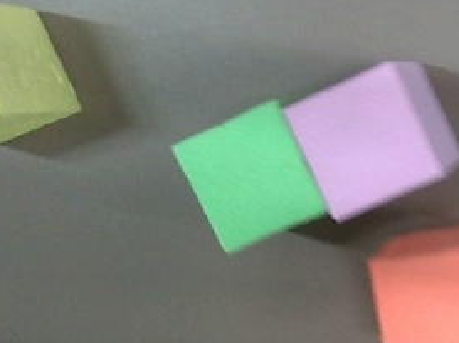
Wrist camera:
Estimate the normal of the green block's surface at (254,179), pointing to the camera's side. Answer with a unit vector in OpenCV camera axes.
(-0.45, 0.14, -0.88)
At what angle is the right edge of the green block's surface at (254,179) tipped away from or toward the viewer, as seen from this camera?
25 degrees toward
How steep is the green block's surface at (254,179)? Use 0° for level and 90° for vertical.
0 degrees
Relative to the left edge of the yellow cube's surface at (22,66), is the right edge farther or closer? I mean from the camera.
farther
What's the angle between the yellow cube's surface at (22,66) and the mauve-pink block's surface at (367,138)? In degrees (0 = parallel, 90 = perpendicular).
89 degrees
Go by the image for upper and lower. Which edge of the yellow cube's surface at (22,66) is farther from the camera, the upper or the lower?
upper
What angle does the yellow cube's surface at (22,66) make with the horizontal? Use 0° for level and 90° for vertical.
90 degrees
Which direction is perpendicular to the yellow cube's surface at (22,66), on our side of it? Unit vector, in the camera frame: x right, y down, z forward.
(0.81, -0.35, -0.47)
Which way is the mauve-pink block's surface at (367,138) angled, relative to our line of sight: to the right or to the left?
left
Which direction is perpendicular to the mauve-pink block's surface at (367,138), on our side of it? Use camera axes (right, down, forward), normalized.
(-0.47, 0.16, -0.87)
